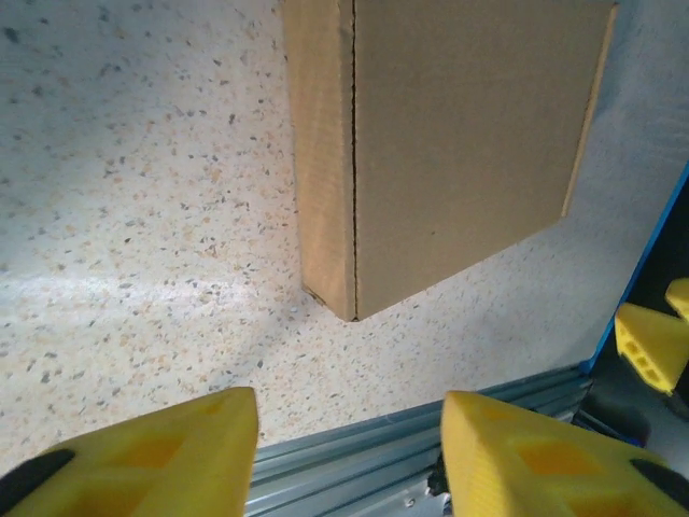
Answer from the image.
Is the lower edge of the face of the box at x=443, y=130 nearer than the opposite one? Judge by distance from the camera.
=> no
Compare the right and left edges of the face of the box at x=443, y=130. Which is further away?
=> the right edge
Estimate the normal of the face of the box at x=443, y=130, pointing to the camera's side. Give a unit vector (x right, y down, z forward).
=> [0.60, 0.35, -0.72]
